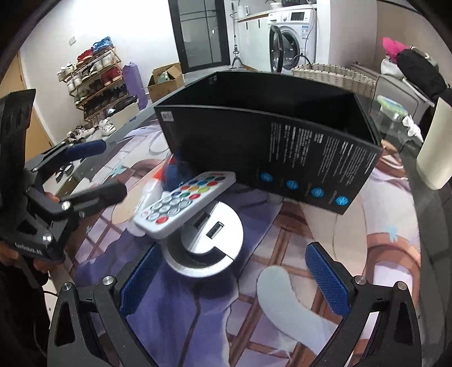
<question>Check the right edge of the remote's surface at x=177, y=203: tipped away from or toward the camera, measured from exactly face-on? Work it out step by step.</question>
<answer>Normal (right, down, forward): [-0.20, -0.90, -0.38]
Result: toward the camera</answer>
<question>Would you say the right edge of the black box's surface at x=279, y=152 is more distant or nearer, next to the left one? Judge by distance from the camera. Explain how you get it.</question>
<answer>Normal (right, down, forward): [-0.44, 0.70, -0.56]
Result: nearer</answer>
